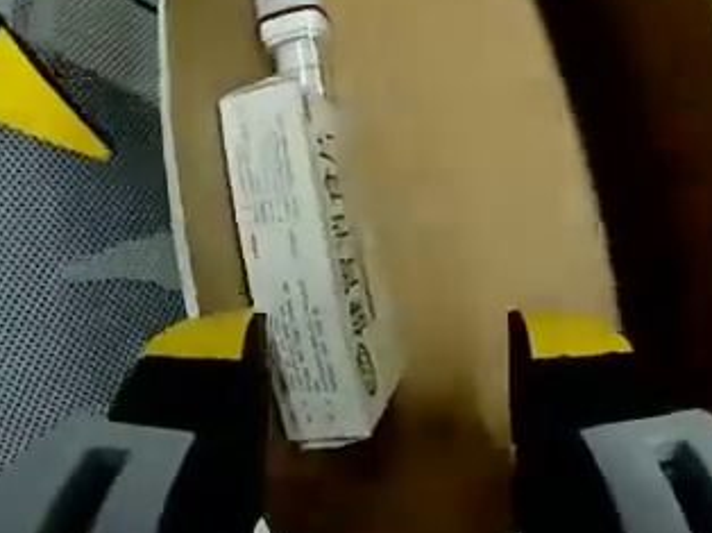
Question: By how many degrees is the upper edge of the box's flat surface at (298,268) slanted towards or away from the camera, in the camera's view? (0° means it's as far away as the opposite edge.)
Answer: 6 degrees towards the camera

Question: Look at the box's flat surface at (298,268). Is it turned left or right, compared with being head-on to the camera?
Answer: left

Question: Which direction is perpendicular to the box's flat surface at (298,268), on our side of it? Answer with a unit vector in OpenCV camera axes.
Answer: [-0.20, 0.10, -0.97]

